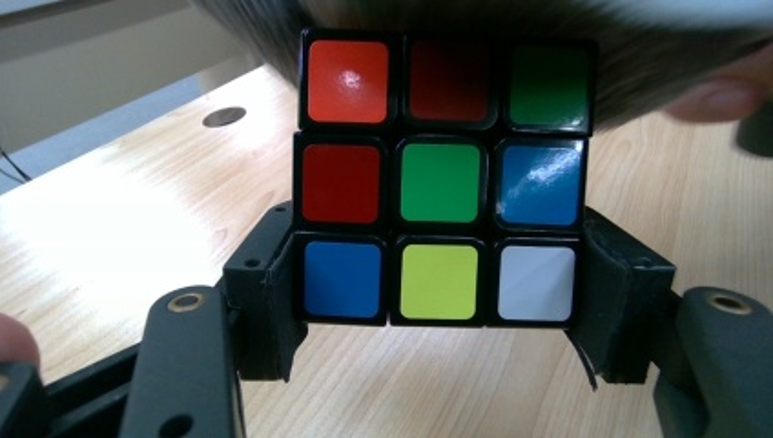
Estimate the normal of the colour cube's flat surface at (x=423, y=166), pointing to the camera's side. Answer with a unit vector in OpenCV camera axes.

(-0.02, 0.14, -0.99)

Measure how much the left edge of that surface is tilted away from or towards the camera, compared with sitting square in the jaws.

1° away

